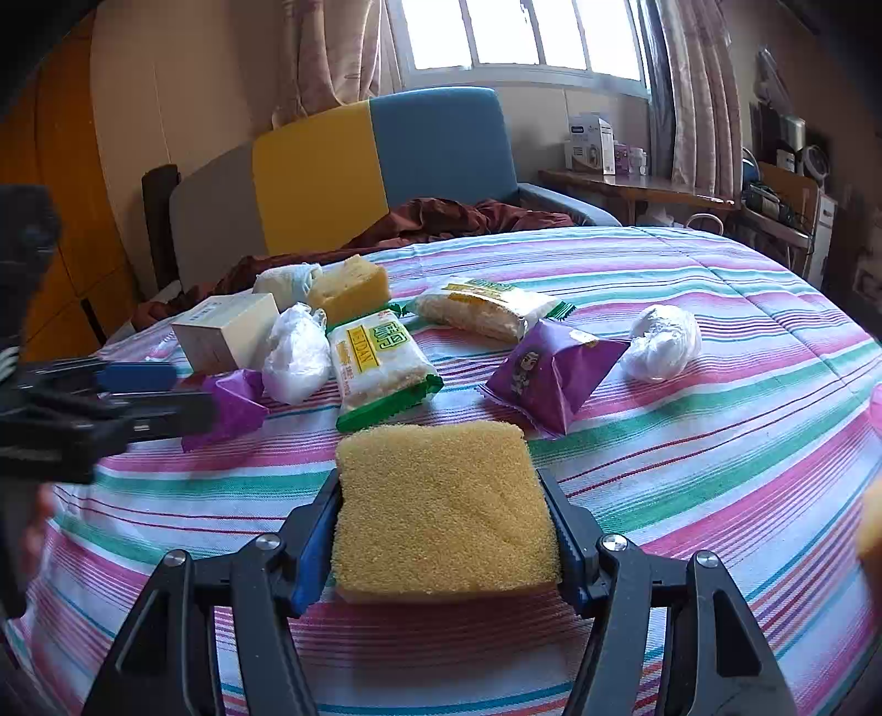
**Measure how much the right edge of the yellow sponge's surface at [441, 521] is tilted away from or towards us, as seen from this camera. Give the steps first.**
Normal (right, down, forward): x=0.01, y=-0.77, z=-0.64
Result: Away by 1°.

